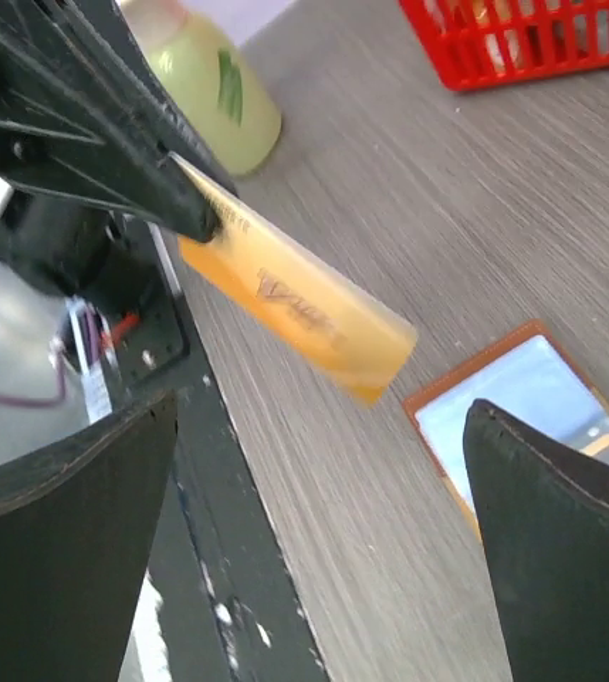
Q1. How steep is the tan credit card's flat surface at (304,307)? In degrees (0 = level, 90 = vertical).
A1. 55°.

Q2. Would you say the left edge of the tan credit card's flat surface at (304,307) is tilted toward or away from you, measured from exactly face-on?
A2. Away from me.

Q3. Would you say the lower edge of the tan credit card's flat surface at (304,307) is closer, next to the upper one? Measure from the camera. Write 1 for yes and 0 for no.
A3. 0

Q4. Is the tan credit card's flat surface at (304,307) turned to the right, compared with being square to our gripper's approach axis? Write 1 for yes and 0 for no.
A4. 0

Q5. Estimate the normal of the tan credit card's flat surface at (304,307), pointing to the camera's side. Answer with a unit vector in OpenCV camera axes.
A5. [-0.49, 0.52, -0.70]

